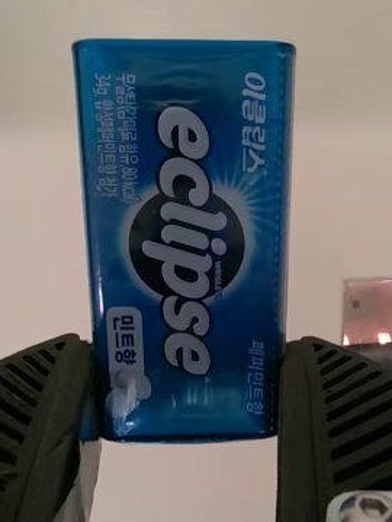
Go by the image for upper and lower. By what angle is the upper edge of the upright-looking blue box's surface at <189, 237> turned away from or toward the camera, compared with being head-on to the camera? toward by 9°
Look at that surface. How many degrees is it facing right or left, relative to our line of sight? left by 1°
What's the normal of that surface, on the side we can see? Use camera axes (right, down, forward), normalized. x=0.00, y=0.19, z=-0.98
